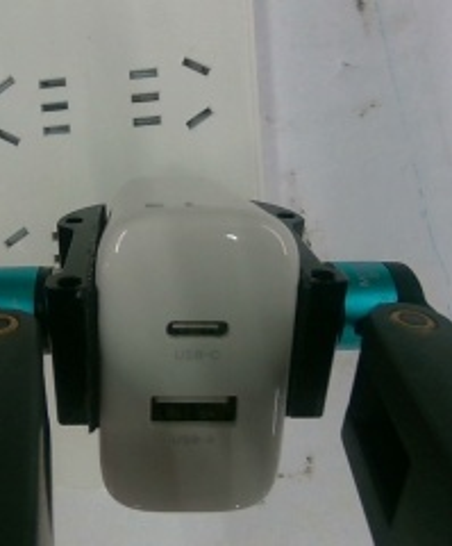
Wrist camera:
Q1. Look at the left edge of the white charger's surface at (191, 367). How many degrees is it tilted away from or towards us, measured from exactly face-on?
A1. 5° towards

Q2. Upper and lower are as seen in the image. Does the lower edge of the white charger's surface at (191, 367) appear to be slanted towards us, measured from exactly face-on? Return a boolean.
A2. false

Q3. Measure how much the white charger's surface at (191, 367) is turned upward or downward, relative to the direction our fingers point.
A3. 4° up

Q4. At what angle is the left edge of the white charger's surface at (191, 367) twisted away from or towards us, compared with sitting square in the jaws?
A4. 2° away

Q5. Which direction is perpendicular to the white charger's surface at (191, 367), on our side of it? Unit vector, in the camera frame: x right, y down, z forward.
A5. x=0.15, y=0.24, z=-0.96

